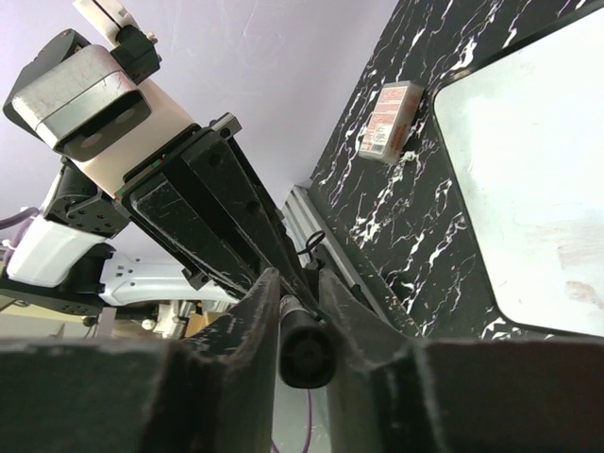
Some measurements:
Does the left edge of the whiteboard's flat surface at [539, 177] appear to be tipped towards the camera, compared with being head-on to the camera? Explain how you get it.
Normal (right, down, forward): x=-0.81, y=0.38, z=-0.44
Result: no
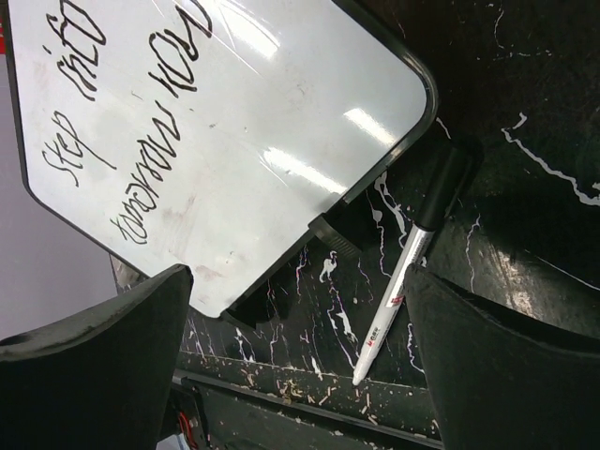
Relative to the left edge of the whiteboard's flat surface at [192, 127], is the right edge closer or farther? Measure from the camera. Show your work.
Normal (right, down, forward): x=-0.37, y=0.64, z=-0.68
Result: closer
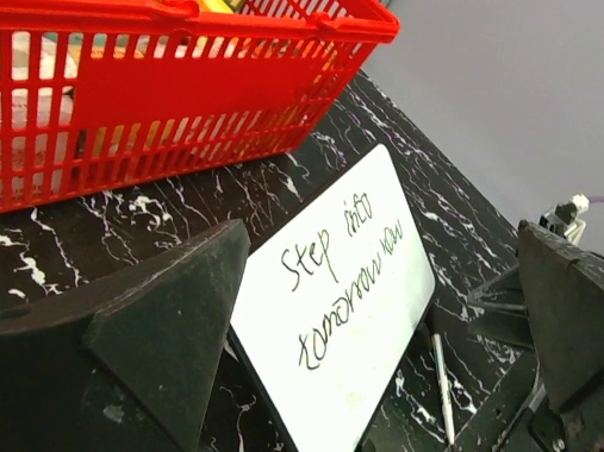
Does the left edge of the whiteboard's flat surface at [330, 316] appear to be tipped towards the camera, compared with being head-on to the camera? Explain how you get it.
Normal (right, down, forward): x=0.76, y=-0.11, z=-0.64
Result: yes
